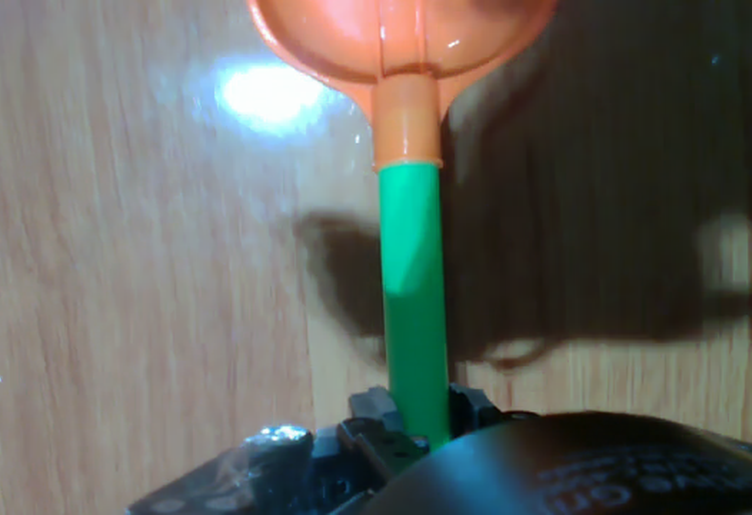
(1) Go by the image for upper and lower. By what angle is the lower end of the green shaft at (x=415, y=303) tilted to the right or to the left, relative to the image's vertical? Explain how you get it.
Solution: Ends: lower (x=423, y=448); upper (x=408, y=163)
Result: To the right by 3°.
